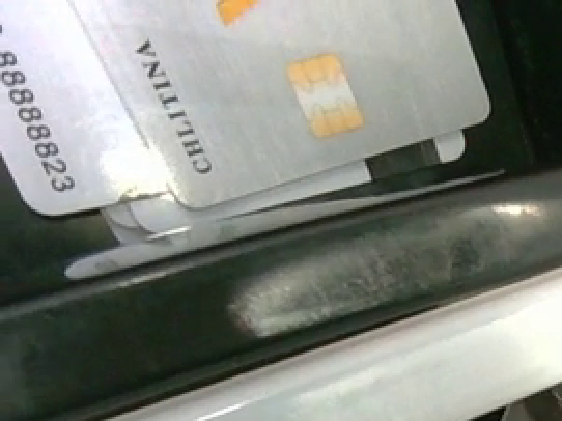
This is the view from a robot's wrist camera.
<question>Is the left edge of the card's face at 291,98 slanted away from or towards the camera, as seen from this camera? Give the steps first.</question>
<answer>Normal (right, down, forward): (0.13, -0.07, -0.99)
Result: Towards.</answer>
